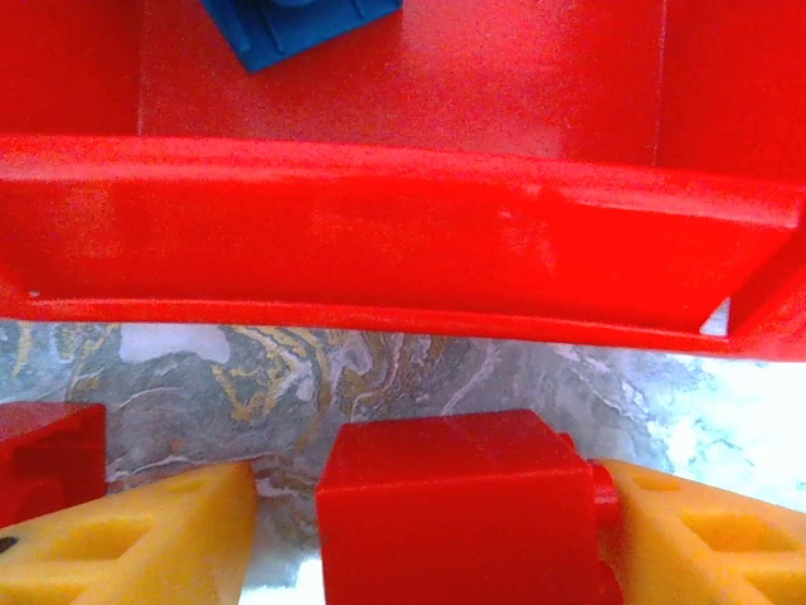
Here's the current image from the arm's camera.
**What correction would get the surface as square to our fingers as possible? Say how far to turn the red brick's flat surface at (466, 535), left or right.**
turn it left by 3 degrees

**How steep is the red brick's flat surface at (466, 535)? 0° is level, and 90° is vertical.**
4 degrees

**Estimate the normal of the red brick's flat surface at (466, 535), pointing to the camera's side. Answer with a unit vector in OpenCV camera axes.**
(0.02, 0.01, -1.00)

